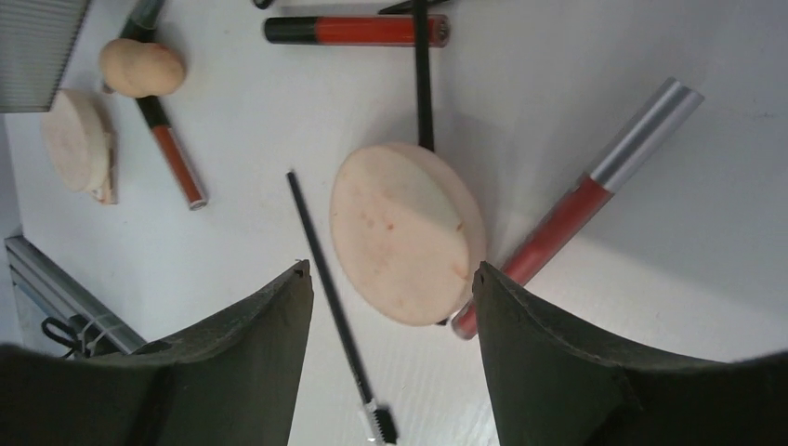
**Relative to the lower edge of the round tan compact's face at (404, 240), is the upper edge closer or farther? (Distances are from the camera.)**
Closer

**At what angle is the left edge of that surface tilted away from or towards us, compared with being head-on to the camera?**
43 deg away from us

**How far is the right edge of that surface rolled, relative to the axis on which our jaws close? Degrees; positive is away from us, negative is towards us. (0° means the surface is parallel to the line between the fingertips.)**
-41

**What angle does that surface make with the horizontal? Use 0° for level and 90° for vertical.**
11 deg

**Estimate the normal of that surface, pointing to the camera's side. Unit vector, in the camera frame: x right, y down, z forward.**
[-0.66, 0.29, -0.69]

